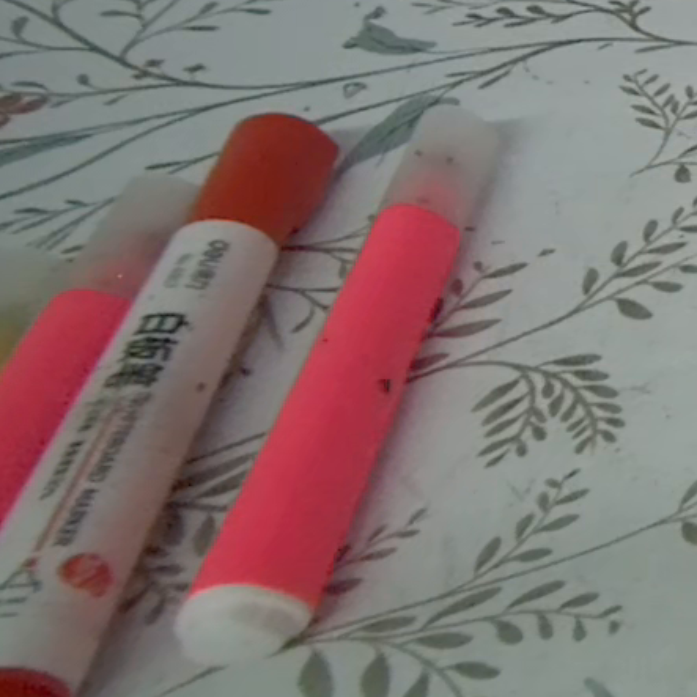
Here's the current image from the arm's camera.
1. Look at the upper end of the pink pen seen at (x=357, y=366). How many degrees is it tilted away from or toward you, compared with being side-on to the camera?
away from me by 44 degrees
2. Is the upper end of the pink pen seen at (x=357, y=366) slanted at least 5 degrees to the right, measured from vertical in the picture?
yes
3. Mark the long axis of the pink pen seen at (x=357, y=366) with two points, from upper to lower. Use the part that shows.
(x=472, y=111) and (x=224, y=662)
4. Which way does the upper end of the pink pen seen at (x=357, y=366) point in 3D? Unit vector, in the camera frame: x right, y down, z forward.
(0.22, -0.70, 0.68)
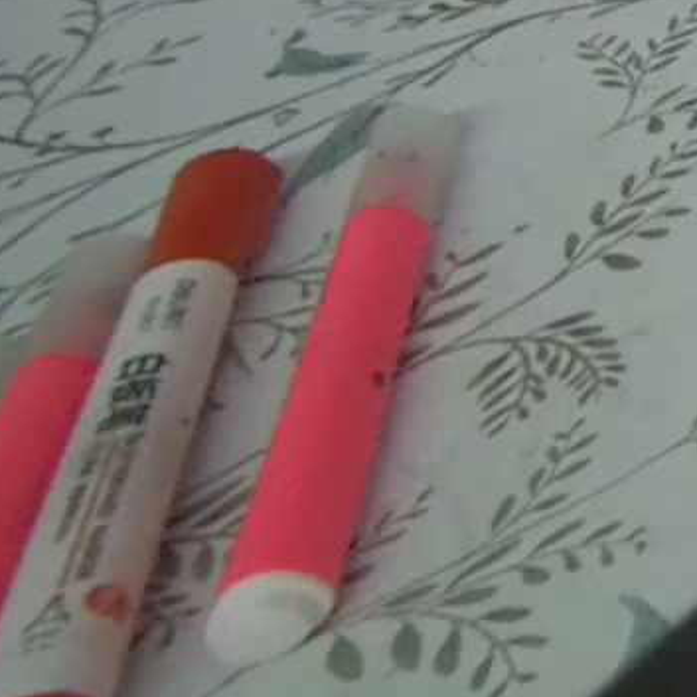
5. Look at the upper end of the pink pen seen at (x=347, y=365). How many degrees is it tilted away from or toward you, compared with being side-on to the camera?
away from me by 50 degrees
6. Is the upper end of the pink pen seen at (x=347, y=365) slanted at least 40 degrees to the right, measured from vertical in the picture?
no
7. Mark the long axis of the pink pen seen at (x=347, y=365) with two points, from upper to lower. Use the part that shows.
(x=428, y=108) and (x=253, y=663)
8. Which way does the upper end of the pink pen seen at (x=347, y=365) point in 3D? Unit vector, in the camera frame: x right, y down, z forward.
(0.09, -0.65, 0.76)
